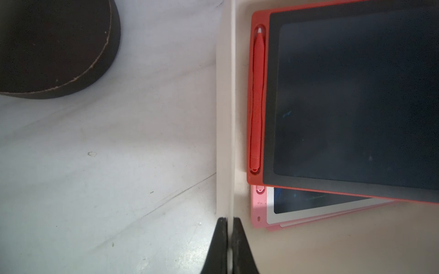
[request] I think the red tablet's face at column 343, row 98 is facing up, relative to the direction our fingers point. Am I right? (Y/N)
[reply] Y
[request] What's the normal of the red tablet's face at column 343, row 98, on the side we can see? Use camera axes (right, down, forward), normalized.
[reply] x=-0.34, y=0.12, z=-0.93
